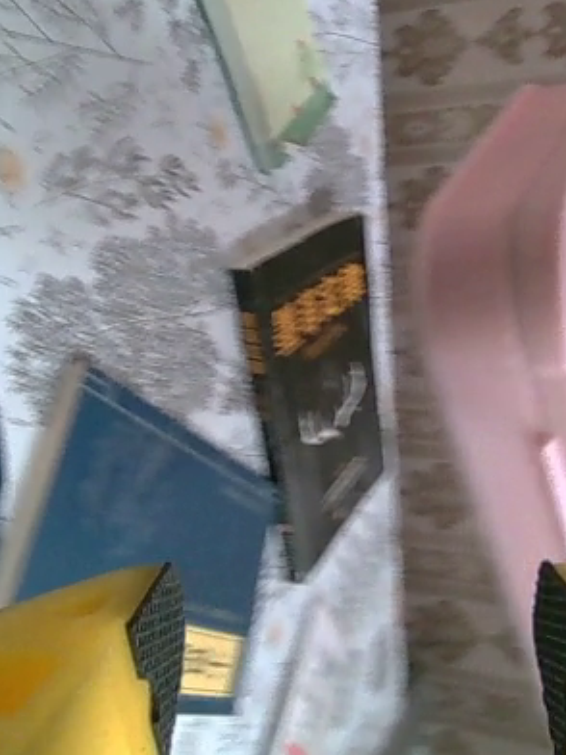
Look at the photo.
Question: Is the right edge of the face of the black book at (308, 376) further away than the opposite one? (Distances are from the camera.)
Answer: yes

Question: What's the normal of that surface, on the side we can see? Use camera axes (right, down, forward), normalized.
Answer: (0.86, 0.07, -0.51)

